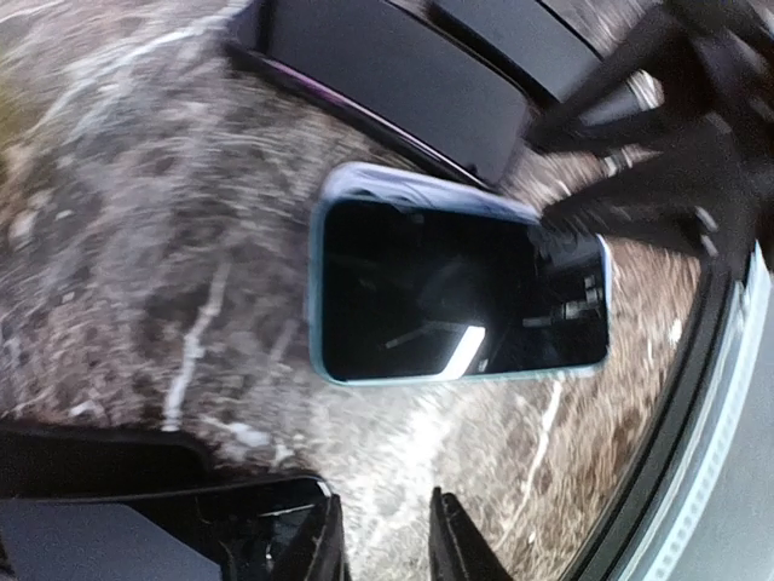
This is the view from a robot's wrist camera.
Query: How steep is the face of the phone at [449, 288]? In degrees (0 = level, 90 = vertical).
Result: 2°
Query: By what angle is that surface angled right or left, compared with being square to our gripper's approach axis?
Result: right by 21°
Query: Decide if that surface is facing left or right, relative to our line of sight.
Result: right
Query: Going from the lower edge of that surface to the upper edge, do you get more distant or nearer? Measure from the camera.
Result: more distant
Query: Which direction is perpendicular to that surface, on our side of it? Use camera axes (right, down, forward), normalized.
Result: [0.31, -0.14, -0.94]
